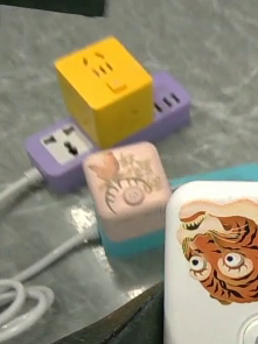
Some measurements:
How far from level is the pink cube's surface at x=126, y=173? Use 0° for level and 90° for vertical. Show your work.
Normal (right, down, forward): (-0.05, -0.42, -0.91)
Up: (-0.06, -0.53, -0.85)
Result: 7 deg
